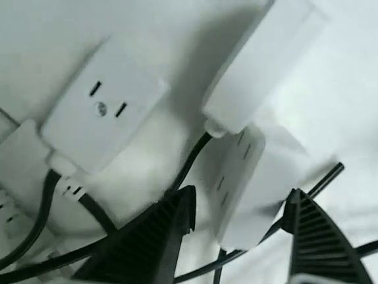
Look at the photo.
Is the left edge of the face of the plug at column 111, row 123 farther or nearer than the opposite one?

Farther

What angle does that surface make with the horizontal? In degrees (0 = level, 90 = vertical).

5°

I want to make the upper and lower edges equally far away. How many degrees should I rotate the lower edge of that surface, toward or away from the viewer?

Turn it toward the viewer by 7°

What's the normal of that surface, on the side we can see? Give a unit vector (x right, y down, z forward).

x=-0.13, y=0.17, z=-0.98

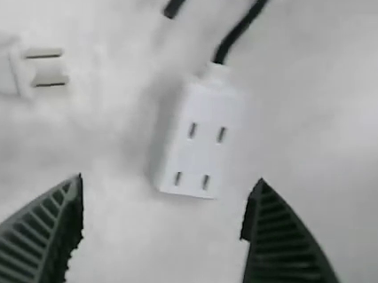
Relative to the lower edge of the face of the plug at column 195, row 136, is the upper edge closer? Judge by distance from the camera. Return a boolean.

True

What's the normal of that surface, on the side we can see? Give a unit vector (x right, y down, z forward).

x=0.20, y=0.47, z=-0.86

